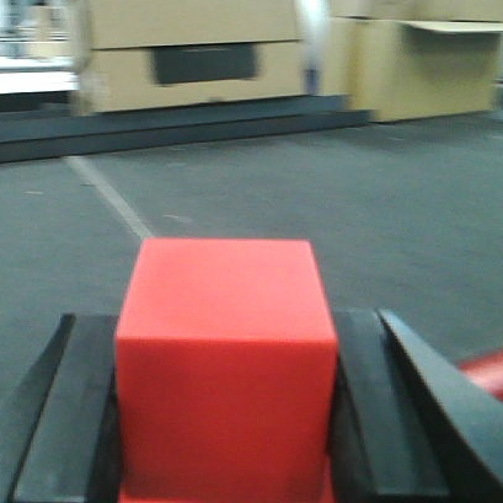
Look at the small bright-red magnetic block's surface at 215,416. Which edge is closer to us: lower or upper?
The upper edge.

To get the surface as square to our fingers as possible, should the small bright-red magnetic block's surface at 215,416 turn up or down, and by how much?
0 degrees.

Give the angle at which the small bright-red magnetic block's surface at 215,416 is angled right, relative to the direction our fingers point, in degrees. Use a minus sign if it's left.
-1

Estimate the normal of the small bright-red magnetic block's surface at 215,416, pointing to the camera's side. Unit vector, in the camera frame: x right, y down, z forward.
x=0.04, y=0.46, z=-0.89

